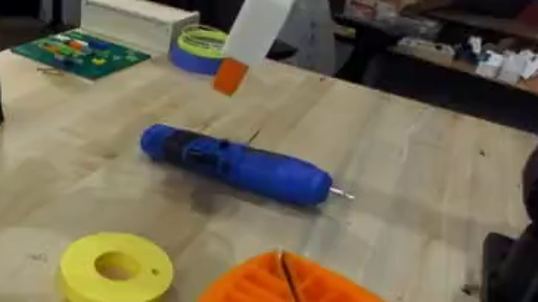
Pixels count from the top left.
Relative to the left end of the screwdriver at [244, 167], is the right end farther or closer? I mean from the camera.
Closer
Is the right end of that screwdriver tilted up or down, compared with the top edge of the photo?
Down
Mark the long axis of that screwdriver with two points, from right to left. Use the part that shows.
[352, 199] and [142, 136]
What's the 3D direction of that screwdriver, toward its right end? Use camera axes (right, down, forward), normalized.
x=0.95, y=0.29, z=-0.14
